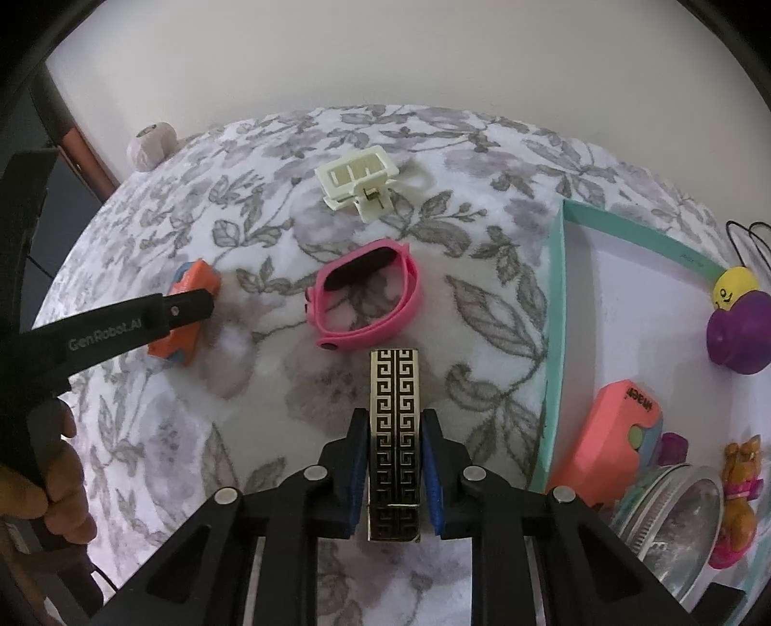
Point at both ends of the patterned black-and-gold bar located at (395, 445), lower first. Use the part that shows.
(393, 541) and (396, 349)
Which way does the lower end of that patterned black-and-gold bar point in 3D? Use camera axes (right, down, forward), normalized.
[-0.02, 0.87, -0.50]
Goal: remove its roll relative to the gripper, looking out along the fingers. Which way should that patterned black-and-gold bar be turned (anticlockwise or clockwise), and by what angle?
Turn it anticlockwise by 1°
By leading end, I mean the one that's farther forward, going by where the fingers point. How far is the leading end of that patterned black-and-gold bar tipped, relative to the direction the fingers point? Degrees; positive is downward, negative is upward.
-50
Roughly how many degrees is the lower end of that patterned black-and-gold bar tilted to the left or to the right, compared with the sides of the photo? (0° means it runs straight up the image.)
To the left by 1°
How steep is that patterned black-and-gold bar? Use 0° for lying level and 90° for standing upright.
1°
